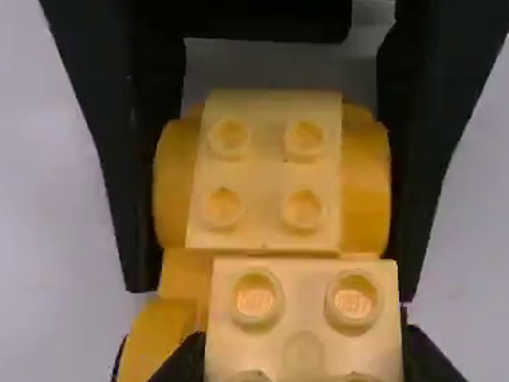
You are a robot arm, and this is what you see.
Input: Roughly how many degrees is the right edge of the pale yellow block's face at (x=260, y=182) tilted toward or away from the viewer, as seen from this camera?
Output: 5° toward
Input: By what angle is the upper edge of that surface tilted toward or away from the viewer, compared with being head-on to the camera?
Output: 25° away
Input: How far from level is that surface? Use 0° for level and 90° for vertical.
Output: 1°
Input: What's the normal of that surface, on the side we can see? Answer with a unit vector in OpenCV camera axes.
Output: (-0.10, -0.40, -0.91)
